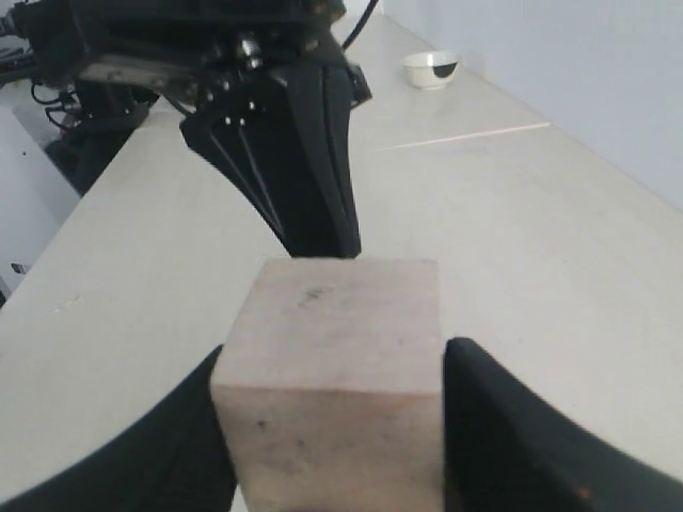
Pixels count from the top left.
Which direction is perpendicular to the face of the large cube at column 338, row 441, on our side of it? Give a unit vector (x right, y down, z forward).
(-0.13, 0.49, -0.86)
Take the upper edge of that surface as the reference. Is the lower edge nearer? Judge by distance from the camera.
no
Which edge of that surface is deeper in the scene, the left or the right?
left
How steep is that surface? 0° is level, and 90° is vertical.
86 degrees
